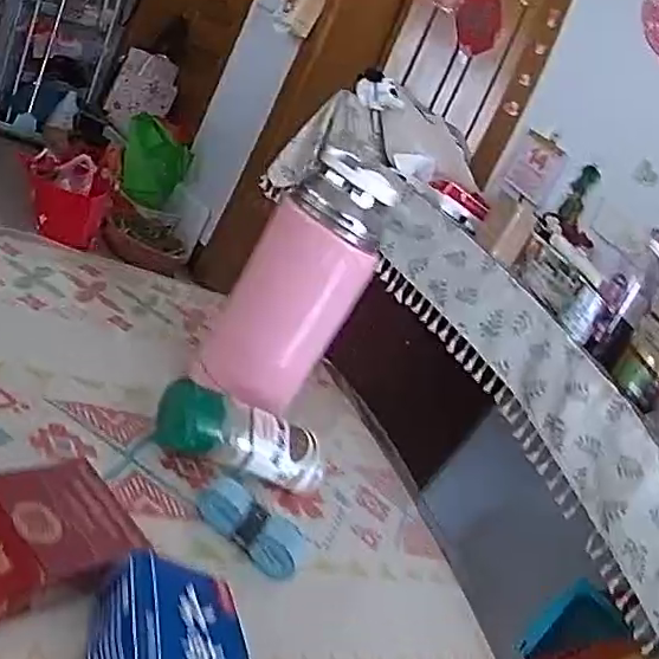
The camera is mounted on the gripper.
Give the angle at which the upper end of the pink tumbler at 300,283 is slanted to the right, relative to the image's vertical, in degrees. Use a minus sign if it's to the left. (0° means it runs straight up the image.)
31
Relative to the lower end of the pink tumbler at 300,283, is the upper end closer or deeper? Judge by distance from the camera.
closer
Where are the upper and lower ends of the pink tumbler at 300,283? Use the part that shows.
368,162 and 225,403
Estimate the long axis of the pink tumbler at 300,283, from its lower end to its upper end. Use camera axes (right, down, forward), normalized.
[0.56, -0.80, -0.21]
